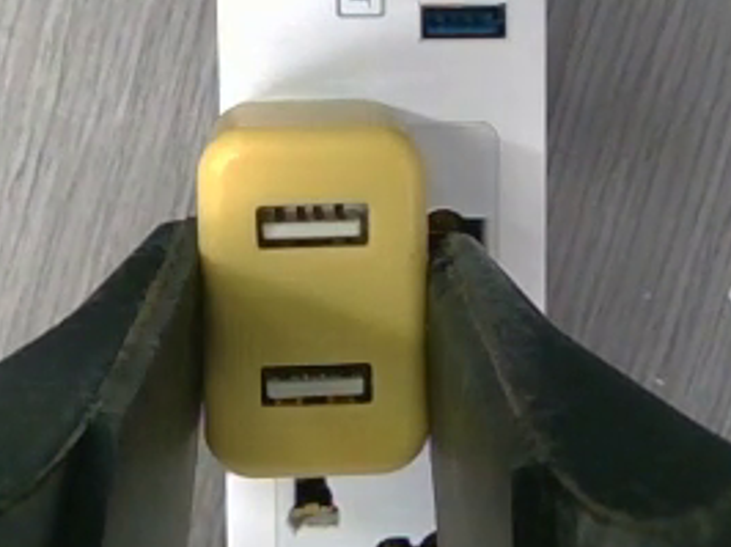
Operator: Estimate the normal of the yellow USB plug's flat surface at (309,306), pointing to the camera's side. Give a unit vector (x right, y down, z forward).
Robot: x=0.05, y=0.17, z=-0.98
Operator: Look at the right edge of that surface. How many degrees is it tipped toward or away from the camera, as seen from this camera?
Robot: 0 deg
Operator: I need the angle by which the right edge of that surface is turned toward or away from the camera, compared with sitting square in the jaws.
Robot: 1 deg away from the camera
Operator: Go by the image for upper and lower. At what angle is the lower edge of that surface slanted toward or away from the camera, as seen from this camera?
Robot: 11 deg away from the camera
